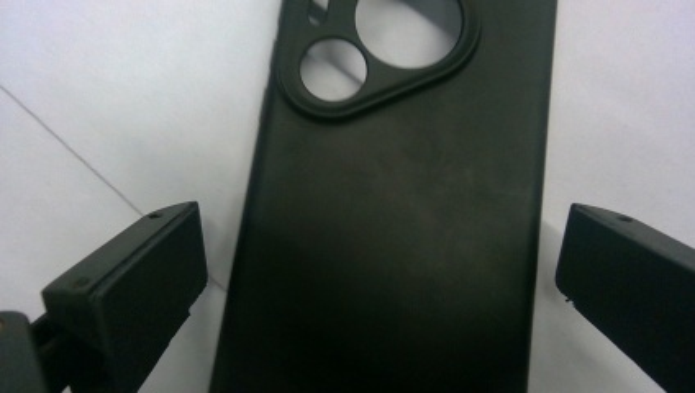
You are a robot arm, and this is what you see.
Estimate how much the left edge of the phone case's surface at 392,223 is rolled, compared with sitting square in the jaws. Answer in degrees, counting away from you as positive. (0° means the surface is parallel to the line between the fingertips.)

1

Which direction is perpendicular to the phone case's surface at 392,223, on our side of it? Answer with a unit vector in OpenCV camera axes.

x=0.00, y=-0.09, z=-1.00

